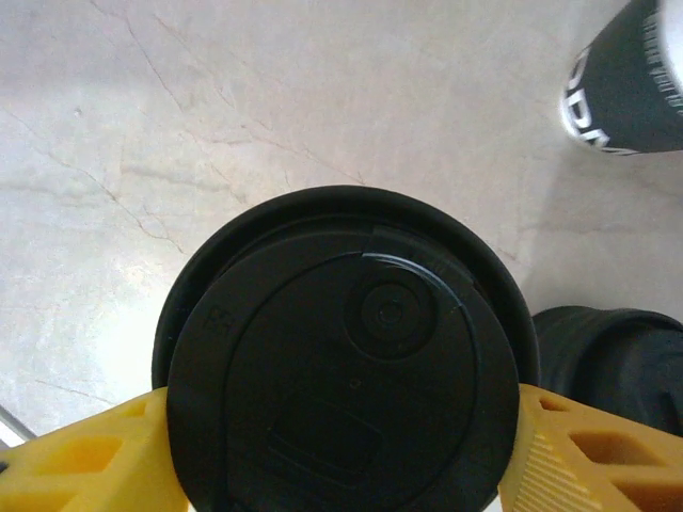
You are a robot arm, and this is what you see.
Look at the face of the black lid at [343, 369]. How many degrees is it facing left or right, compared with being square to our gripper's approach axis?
0°
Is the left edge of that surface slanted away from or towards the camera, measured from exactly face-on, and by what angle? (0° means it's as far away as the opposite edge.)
0°
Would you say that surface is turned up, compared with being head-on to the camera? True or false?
False
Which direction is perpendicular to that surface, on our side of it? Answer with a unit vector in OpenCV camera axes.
(0.00, 0.07, -1.00)
